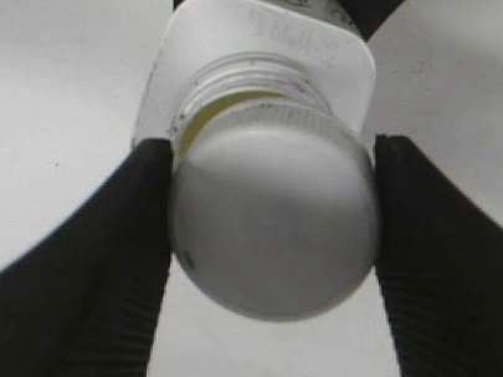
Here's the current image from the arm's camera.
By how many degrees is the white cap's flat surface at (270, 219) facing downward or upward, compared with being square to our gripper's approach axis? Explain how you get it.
Normal (right, down, forward): x=-0.06, y=0.32, z=-0.94
Fingers: x=0.01, y=-0.60, z=0.80
Result: 18° upward
